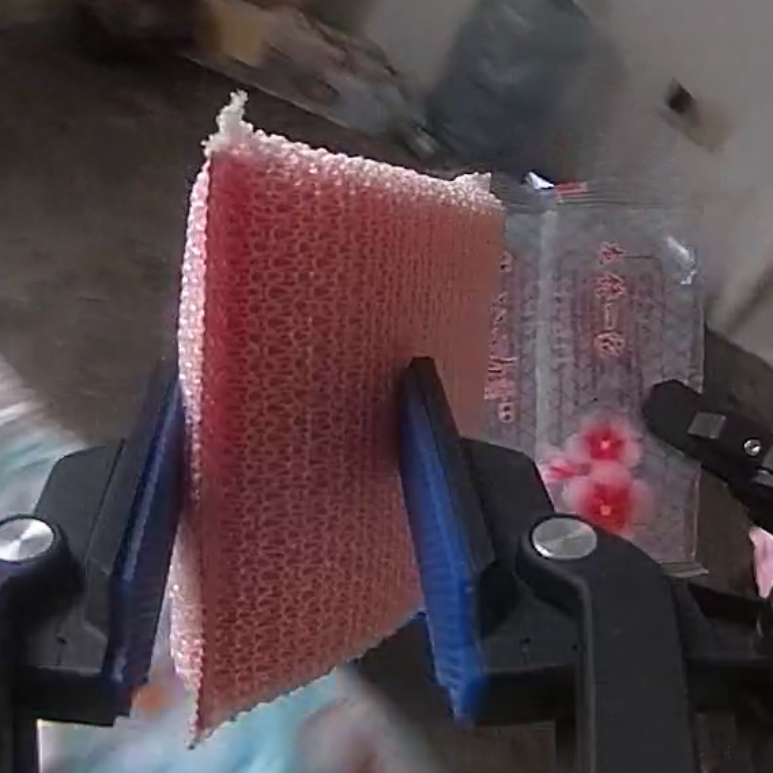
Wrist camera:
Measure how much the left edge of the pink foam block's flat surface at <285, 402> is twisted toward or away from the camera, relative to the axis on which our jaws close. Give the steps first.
Normal (right, down, forward): x=0.71, y=0.11, z=-0.69
Line between the fingertips: x=0.99, y=-0.01, z=0.12
Result: toward by 39 degrees

